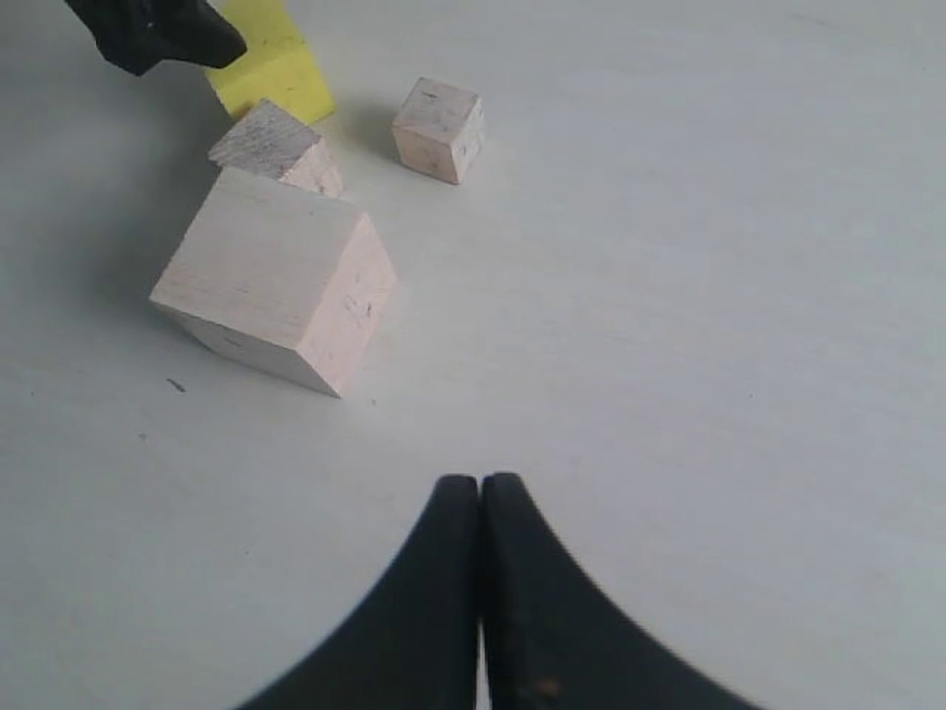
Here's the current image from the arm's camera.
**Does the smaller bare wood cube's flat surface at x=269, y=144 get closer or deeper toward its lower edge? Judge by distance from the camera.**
closer

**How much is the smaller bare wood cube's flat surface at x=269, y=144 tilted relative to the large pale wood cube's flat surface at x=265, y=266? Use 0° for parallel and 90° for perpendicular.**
5 degrees

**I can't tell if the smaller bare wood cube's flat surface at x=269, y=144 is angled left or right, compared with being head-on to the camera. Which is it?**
left

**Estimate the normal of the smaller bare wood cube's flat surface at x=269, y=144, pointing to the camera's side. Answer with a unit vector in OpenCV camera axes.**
[-0.18, -0.34, -0.92]

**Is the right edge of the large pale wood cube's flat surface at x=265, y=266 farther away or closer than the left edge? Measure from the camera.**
closer

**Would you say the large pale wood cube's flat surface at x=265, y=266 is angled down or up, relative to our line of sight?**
up

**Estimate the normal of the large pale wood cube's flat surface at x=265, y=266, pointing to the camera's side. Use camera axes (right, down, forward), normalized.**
[-0.12, -0.29, -0.95]

